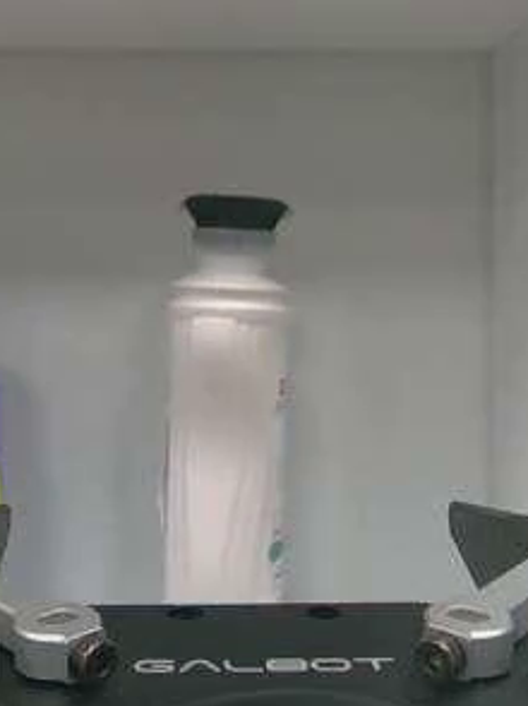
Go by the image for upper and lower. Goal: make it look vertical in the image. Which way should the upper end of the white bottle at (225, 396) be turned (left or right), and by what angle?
turn it 1° left
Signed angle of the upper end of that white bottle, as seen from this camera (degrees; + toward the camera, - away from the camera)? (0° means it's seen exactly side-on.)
3
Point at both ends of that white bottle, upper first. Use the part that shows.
(229, 196) and (221, 604)
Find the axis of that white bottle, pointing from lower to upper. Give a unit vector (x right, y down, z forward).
x=0.02, y=-1.00, z=0.00
